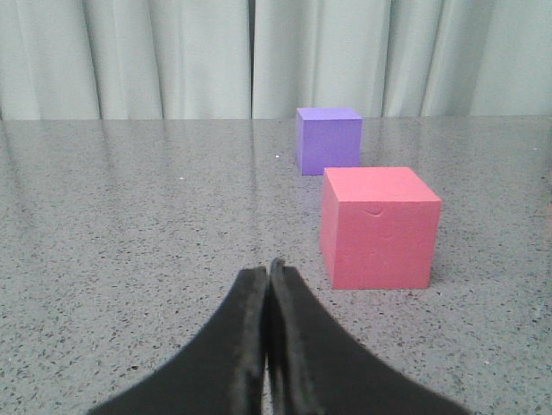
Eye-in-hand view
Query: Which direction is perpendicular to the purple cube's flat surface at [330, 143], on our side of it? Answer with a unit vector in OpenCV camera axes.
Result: [0.07, 0.42, -0.91]
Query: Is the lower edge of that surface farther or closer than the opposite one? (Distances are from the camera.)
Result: farther
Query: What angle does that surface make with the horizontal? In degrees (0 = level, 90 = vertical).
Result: 90°
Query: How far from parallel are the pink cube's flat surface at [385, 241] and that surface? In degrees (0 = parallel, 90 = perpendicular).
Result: 3°
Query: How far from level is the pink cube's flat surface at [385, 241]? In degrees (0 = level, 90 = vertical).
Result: 90°
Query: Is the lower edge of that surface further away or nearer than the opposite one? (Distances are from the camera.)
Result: further away
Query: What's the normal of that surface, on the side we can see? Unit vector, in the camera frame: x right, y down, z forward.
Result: [0.02, 0.42, -0.91]
